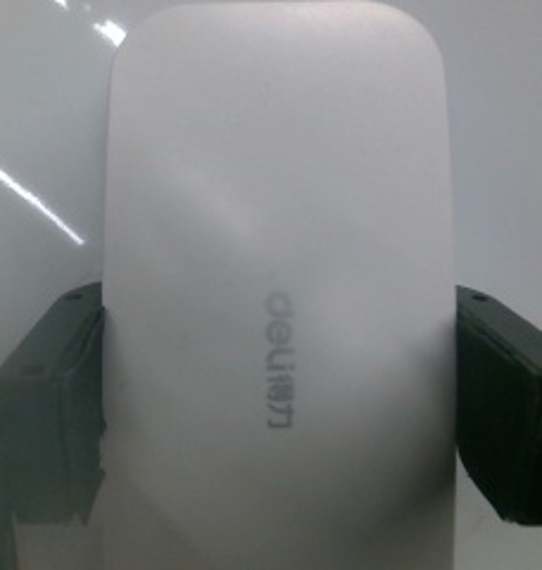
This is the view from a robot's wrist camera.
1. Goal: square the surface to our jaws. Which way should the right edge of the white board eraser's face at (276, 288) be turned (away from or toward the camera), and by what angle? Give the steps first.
Normal (right, down, forward): (0.08, -0.06, -0.99)
Line between the fingertips: (0.99, 0.01, 0.10)
Result: turn it away from the camera by 1 degree
